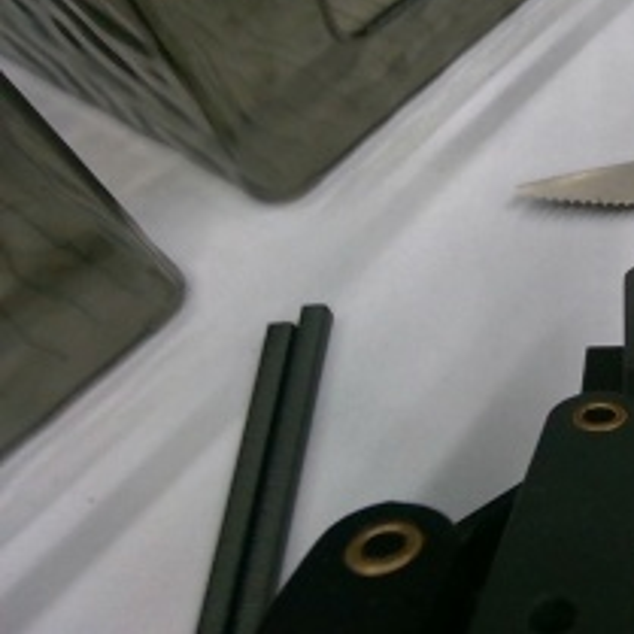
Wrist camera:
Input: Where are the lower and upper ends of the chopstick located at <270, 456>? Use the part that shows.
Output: <232, 633> and <302, 303>
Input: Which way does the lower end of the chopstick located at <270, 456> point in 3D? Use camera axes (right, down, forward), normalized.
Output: (-0.15, 0.90, -0.42)
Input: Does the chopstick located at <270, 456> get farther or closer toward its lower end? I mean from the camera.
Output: Closer
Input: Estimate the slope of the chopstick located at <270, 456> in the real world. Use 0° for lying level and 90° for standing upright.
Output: 2 deg
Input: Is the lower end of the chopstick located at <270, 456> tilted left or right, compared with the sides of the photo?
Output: Left
